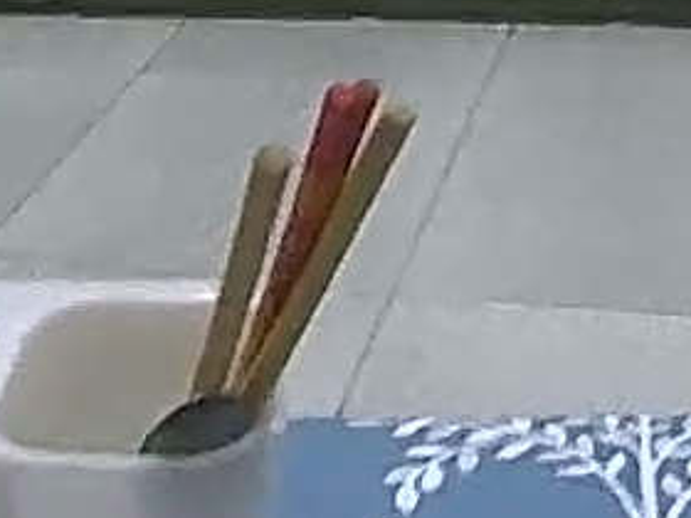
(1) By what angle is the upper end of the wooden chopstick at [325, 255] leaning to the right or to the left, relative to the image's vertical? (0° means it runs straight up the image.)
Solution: right by 28°
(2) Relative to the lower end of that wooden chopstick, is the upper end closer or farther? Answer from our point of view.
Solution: closer
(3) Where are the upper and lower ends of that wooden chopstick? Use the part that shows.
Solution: [403, 107] and [245, 403]
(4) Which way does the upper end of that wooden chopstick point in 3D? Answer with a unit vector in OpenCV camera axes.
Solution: x=0.37, y=-0.69, z=-0.62
